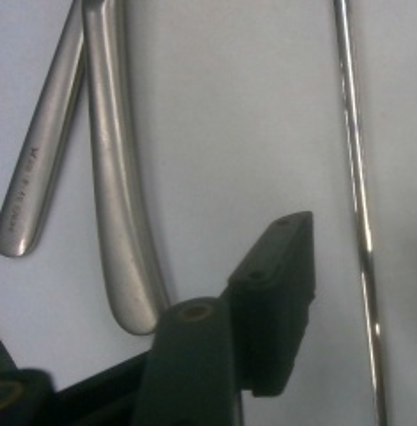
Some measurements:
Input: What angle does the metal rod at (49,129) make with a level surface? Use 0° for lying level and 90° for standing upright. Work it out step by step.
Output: Ends: lower (17,257); upper (80,1)
Axis, upper to lower (right, down, forward): x=-0.22, y=0.97, z=0.11
Up: x=-0.38, y=0.01, z=-0.92
Result: 0°.
